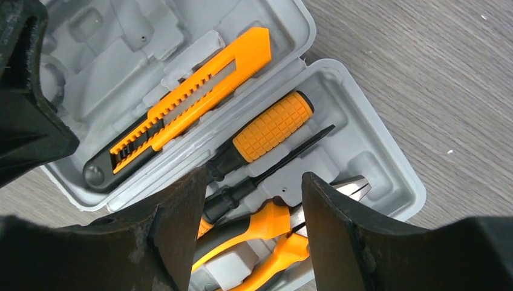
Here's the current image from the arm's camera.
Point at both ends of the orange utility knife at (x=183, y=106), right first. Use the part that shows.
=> (x=271, y=34) and (x=88, y=187)
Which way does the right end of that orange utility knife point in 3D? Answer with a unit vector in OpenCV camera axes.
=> [0.79, -0.59, -0.16]
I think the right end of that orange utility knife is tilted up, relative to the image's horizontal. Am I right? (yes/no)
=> Yes
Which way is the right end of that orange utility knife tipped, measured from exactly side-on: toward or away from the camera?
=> Toward
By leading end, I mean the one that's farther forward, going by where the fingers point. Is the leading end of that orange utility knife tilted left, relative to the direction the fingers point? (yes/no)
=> No
